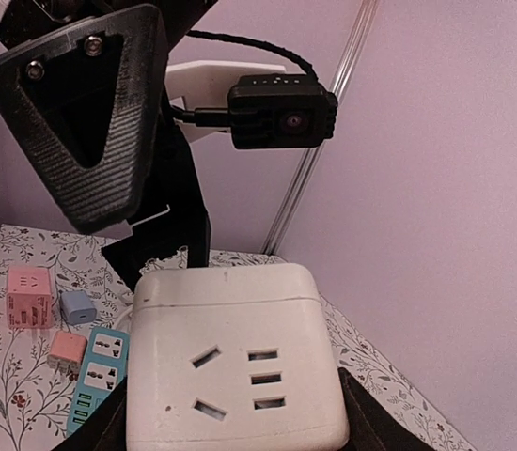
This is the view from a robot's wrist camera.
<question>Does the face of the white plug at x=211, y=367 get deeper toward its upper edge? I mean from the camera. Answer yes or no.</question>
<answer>yes</answer>
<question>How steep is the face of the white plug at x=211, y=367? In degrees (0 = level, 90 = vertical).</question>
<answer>32°</answer>
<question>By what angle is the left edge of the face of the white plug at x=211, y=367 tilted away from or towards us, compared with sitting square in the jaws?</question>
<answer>towards us by 3°</answer>
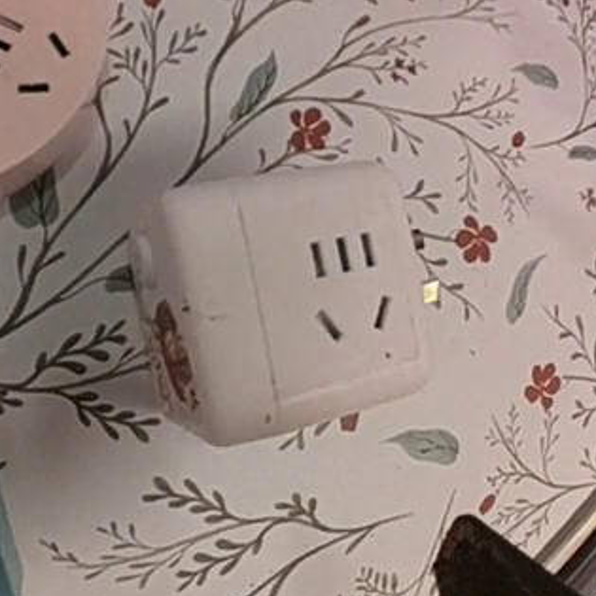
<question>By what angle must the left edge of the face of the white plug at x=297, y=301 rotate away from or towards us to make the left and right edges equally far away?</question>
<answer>turn it away from us by 24°</answer>
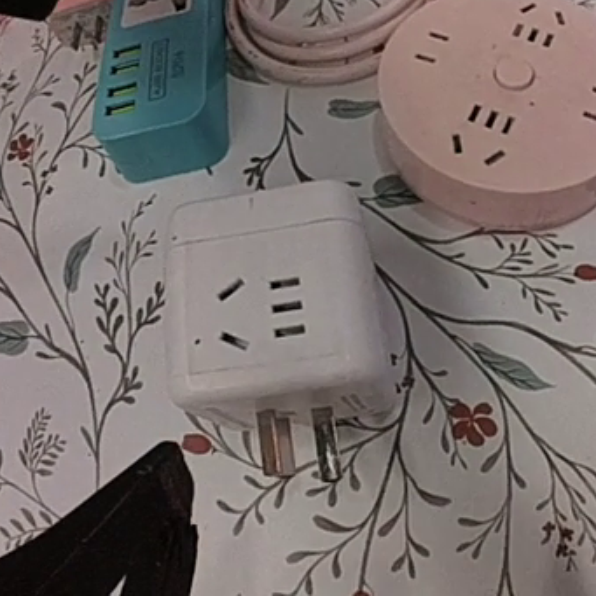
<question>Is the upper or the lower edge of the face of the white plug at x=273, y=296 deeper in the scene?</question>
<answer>the upper edge</answer>
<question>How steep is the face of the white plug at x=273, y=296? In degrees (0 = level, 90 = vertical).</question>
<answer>1°</answer>
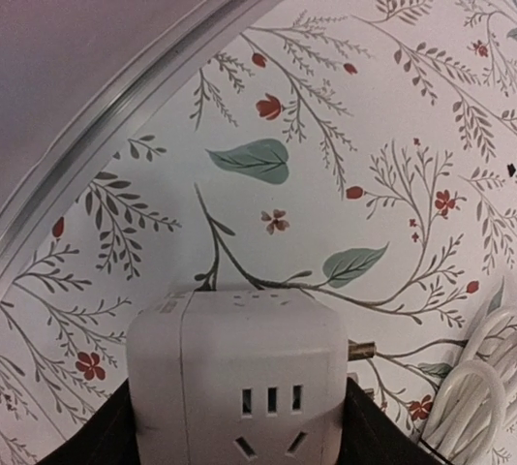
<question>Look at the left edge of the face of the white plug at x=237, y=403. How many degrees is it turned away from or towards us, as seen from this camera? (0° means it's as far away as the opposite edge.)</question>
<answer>towards us by 3°</answer>
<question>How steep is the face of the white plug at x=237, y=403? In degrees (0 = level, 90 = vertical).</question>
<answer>1°</answer>
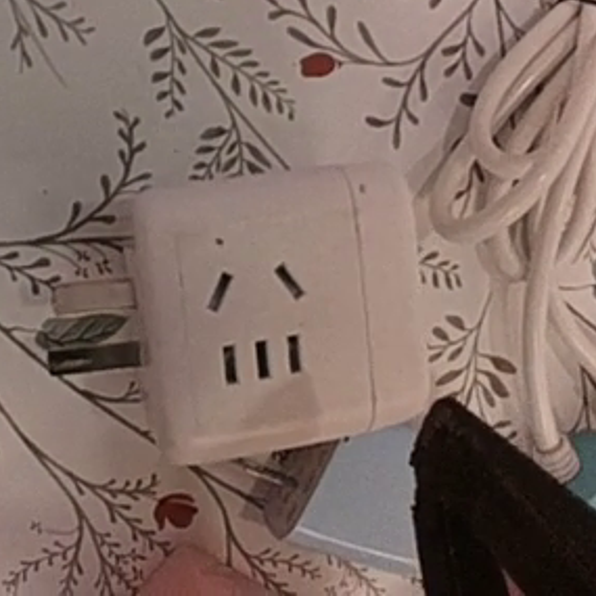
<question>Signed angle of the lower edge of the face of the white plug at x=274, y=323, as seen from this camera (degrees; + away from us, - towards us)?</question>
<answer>7</answer>
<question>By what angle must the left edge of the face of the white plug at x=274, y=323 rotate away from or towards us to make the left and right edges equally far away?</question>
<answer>turn it away from us by 15°</answer>
